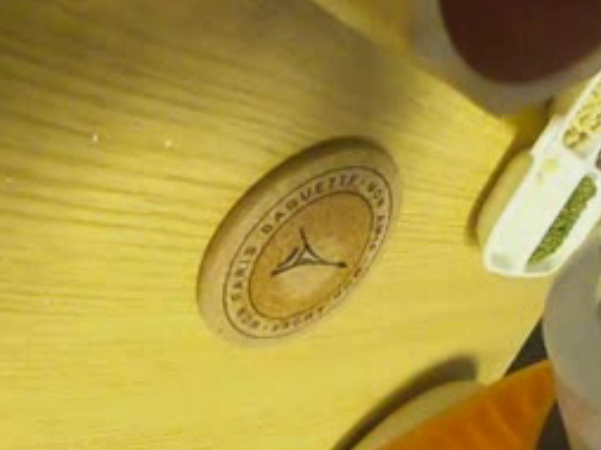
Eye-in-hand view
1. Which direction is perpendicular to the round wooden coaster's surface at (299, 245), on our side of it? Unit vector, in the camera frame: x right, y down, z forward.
[0.65, 0.48, -0.59]
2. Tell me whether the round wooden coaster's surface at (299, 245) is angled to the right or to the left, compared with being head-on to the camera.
To the right.
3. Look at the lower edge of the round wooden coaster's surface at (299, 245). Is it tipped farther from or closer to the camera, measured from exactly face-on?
Farther from the camera.
